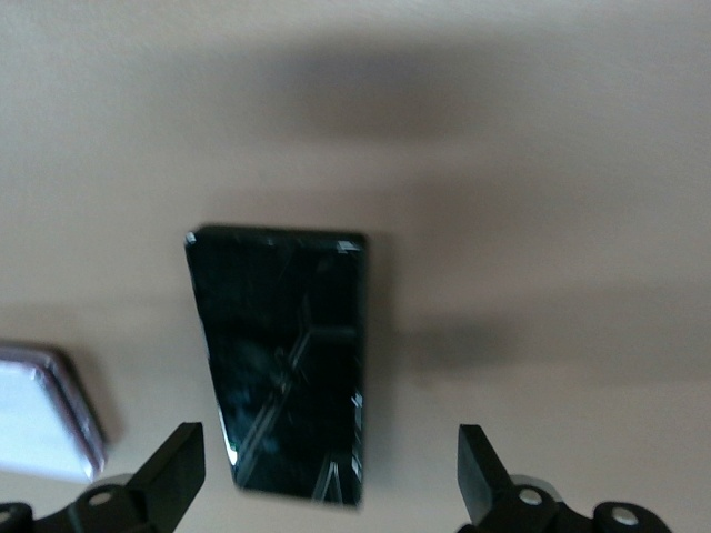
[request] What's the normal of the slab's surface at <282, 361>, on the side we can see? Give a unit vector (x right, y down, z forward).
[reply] [-0.15, 0.46, -0.87]
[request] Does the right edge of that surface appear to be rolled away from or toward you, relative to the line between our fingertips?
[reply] toward
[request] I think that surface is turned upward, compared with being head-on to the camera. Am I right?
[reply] no
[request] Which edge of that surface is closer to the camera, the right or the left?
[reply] right
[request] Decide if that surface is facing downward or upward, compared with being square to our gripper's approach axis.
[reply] down
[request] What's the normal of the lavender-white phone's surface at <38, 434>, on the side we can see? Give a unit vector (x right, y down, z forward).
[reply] [-0.15, 0.47, -0.87]
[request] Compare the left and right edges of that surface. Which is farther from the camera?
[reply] left
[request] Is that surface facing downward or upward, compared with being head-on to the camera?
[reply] down
